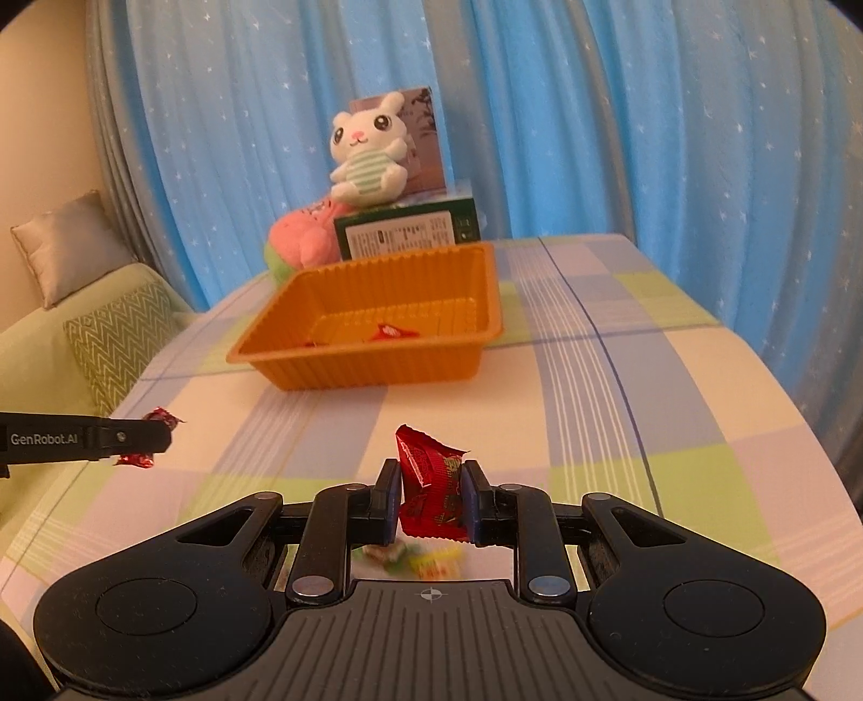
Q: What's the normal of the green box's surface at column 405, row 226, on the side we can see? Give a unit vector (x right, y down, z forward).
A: [-0.09, 0.46, -0.89]
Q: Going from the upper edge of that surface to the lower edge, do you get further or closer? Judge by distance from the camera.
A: further
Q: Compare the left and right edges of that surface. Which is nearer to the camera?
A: right
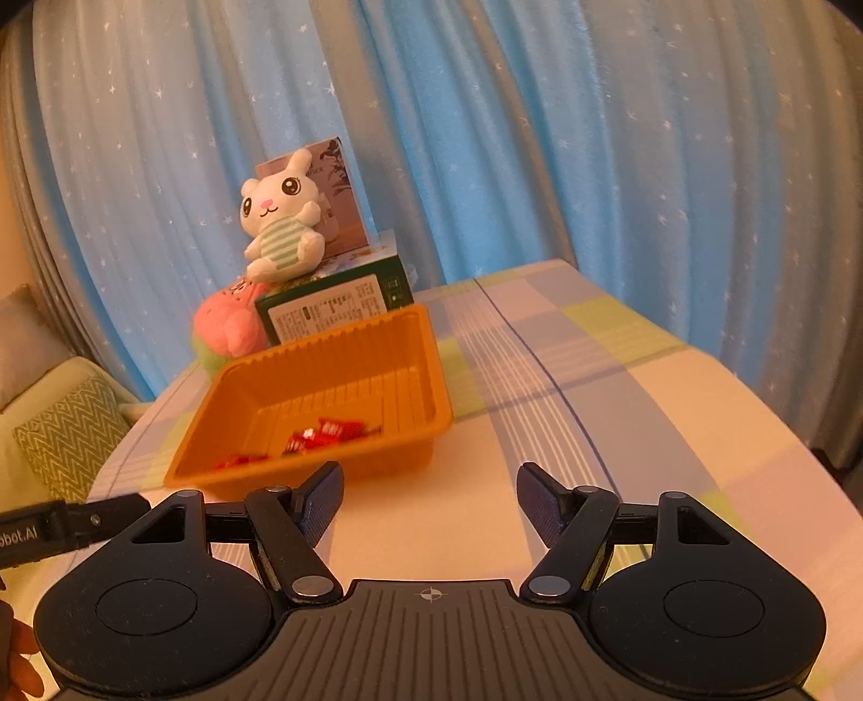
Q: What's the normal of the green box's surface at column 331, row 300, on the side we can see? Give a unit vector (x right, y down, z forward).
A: [0.09, 0.36, -0.93]
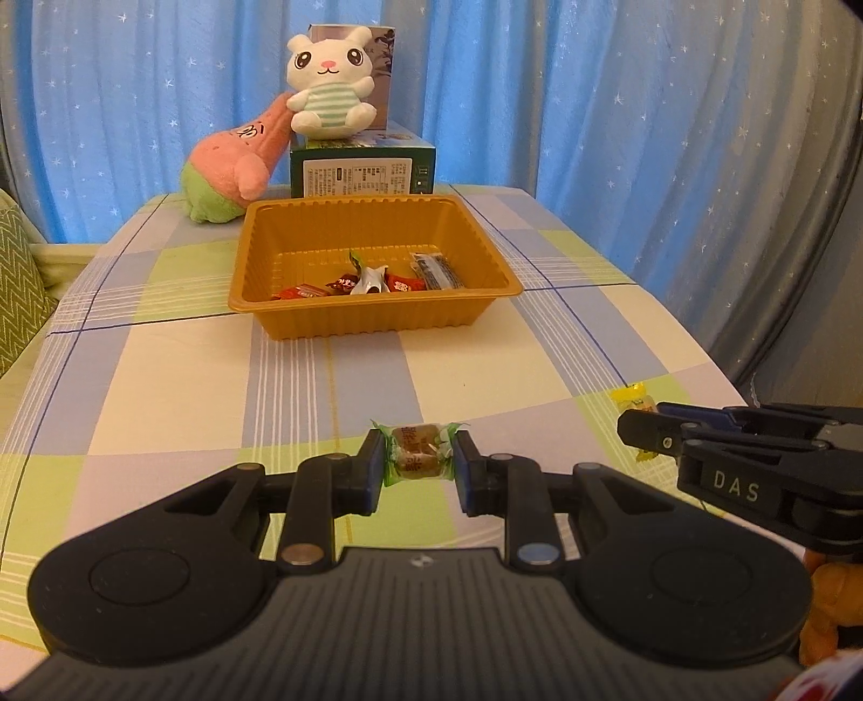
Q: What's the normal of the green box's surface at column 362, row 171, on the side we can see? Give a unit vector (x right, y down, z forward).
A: [0.31, 0.60, -0.74]
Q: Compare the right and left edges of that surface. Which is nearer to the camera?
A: left
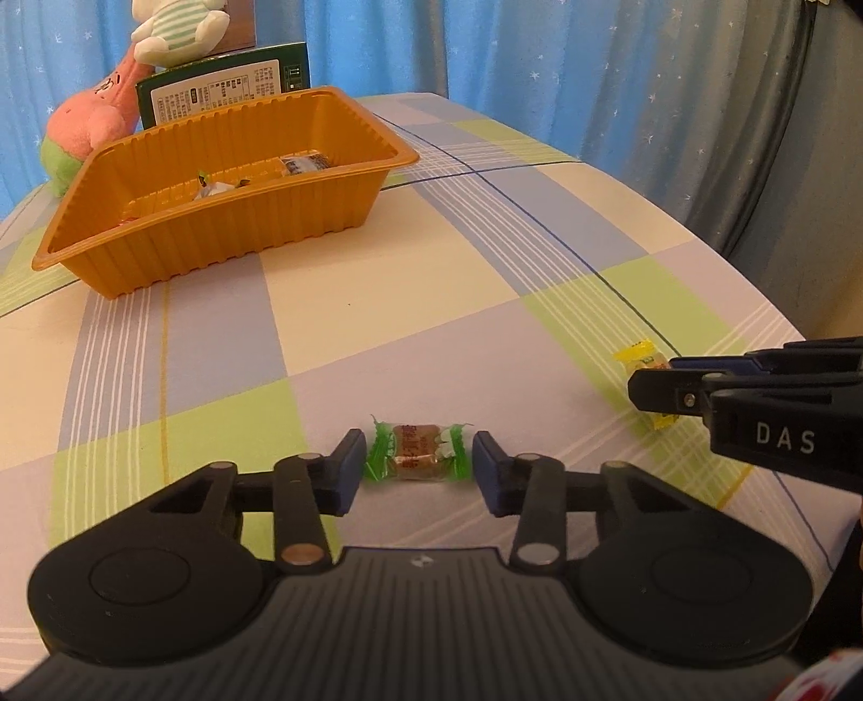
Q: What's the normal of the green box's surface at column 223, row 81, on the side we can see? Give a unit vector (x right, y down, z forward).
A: [0.48, 0.62, -0.62]
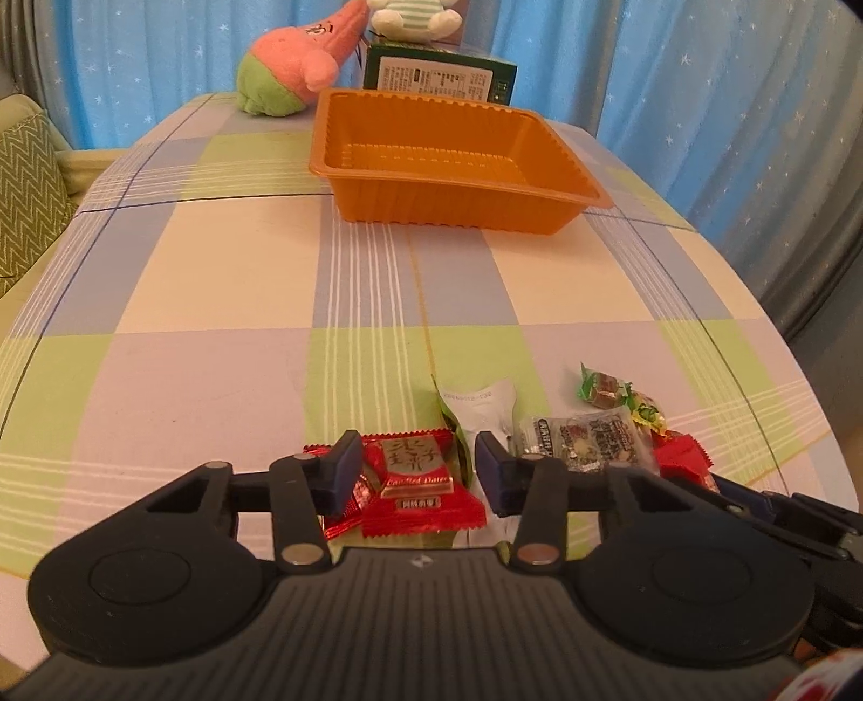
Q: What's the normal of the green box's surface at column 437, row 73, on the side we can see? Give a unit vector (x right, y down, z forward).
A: [0.21, 0.73, -0.65]
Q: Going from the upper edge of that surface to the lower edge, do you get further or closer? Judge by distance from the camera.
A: further
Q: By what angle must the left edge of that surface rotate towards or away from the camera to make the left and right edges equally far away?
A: turn it away from the camera by 13°
